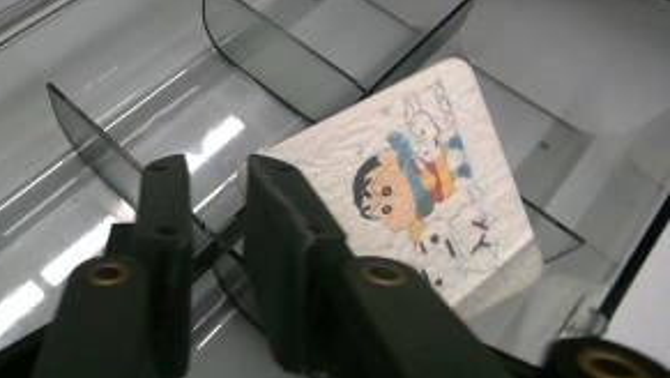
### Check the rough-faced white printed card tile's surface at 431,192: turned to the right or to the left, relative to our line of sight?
Right.

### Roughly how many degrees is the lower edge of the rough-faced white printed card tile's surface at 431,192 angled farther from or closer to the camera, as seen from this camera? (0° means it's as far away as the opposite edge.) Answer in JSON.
{"direction": "farther", "degrees": 3}

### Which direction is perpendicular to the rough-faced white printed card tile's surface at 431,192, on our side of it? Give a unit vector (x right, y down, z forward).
x=0.43, y=0.04, z=-0.90

